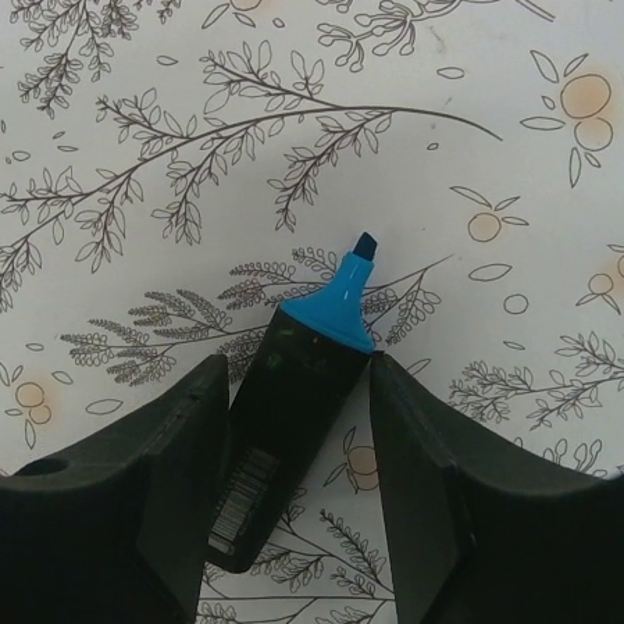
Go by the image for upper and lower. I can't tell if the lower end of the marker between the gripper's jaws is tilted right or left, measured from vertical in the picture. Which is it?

left

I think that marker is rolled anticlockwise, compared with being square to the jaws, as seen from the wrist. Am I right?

no

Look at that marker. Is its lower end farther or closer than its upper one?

farther

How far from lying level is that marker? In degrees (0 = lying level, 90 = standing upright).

1°

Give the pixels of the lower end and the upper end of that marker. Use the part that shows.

column 223, row 567 and column 367, row 234

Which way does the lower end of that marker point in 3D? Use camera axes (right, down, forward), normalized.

(-0.39, 0.91, 0.16)

